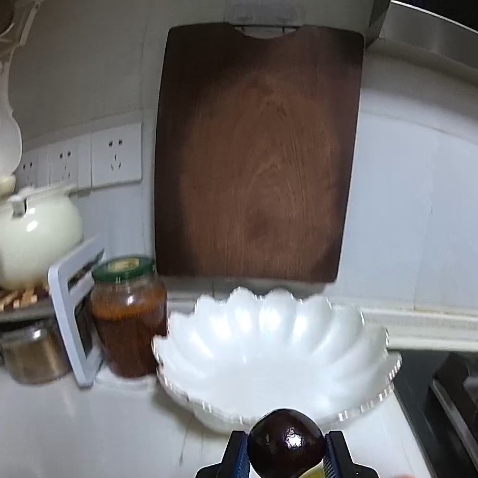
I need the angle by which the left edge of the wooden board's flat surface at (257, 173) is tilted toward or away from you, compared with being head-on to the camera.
3 degrees away
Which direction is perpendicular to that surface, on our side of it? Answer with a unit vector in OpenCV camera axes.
x=-0.10, y=0.21, z=-0.97
